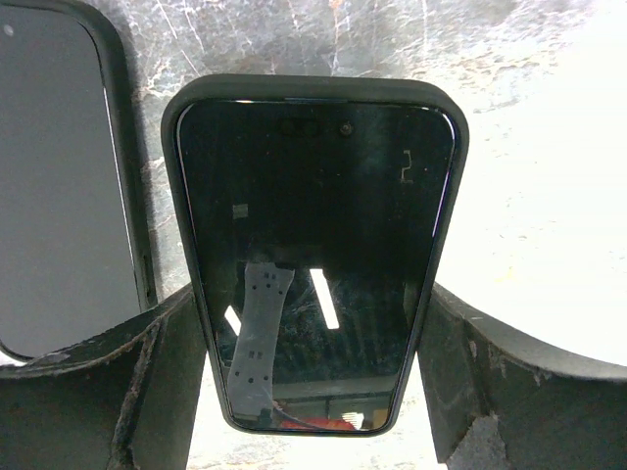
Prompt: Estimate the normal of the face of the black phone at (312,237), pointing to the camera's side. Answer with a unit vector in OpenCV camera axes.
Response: (-0.02, 0.53, -0.85)

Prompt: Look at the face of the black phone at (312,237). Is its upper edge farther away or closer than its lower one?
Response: Closer

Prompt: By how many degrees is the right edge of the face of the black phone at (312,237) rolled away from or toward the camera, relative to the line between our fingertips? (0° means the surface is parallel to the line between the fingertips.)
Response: 0 degrees

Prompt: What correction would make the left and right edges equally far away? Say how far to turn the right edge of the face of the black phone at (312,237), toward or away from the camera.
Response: Turn it away from the camera by 2 degrees

